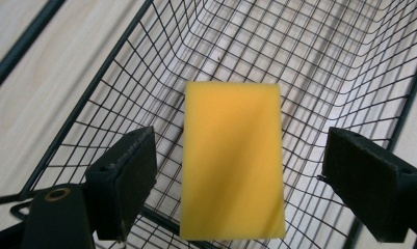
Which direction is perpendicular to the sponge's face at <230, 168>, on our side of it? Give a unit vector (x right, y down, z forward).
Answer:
x=-0.01, y=-0.17, z=-0.99
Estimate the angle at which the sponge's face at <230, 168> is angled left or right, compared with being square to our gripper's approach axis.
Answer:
3° right
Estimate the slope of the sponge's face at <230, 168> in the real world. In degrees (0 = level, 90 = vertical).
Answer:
1°
